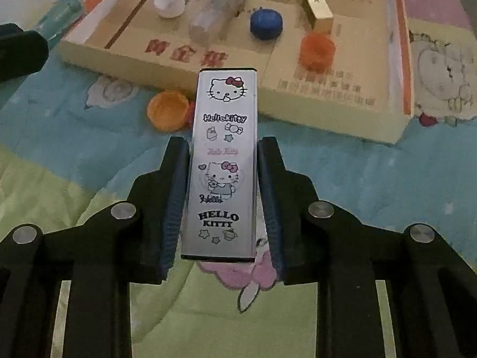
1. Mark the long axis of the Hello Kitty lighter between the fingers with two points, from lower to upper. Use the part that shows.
(218, 261) and (228, 67)
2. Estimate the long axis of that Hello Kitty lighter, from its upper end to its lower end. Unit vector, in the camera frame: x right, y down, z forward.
x=-0.03, y=0.96, z=-0.28
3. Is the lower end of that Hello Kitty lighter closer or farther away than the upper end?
closer
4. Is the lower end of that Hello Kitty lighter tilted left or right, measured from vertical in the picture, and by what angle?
3 degrees left
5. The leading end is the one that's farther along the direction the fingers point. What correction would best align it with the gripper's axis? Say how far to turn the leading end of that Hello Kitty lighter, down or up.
turn it 38 degrees down
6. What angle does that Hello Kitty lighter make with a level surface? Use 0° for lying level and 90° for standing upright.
9 degrees
